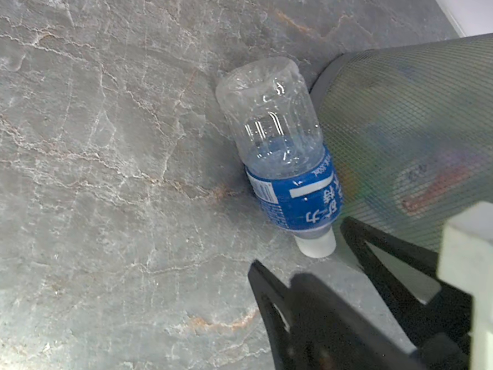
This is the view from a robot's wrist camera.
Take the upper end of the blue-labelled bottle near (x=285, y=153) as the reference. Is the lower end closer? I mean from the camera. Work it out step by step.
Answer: Ends: lower (x=322, y=256); upper (x=253, y=62)
Axis, upper to lower (right, down, forward): (0.28, 0.82, 0.49)
Result: no
